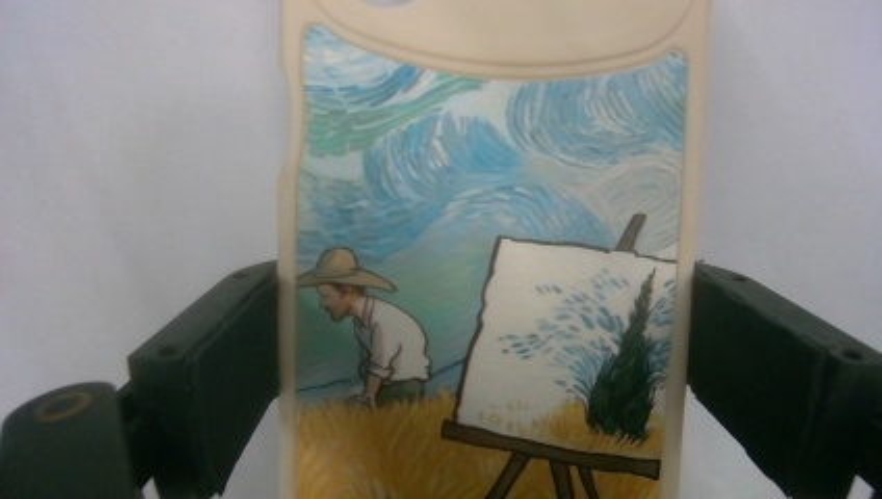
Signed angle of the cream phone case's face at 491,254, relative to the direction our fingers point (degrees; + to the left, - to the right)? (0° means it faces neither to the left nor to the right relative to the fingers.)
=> -1
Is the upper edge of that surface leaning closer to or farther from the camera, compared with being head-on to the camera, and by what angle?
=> closer by 2°
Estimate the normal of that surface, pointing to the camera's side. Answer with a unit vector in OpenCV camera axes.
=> x=0.02, y=0.02, z=-1.00
